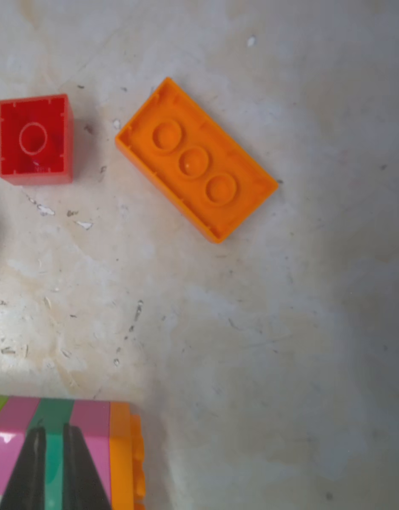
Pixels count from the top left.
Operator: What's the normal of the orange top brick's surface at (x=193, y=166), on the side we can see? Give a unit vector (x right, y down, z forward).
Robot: x=0.20, y=0.06, z=-0.98
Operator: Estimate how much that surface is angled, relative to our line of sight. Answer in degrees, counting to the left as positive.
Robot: -10
